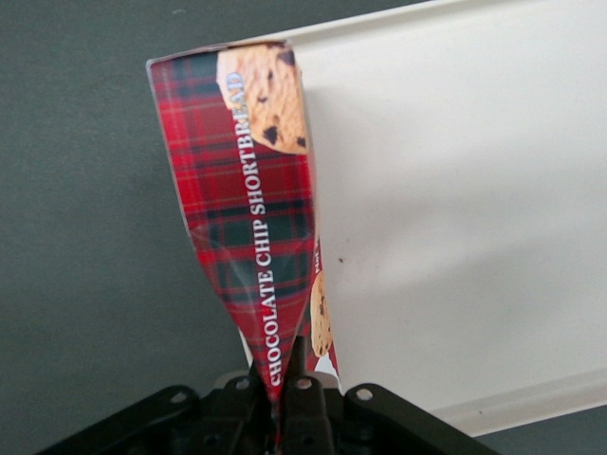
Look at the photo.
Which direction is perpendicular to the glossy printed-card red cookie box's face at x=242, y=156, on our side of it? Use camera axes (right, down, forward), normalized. [0.00, 0.24, -0.97]
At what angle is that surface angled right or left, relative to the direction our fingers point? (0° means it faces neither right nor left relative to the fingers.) 0 degrees
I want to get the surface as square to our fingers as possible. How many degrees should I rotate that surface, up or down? turn it up by 5 degrees
